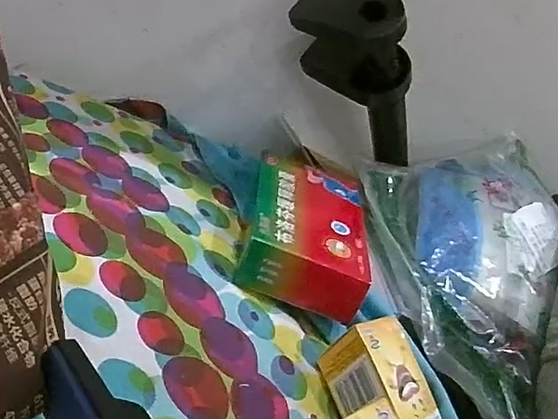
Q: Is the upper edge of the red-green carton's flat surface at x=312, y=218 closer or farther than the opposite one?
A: farther
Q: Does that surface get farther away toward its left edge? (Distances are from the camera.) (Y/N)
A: N
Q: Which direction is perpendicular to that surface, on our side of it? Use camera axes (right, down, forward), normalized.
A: [0.34, -0.81, -0.47]
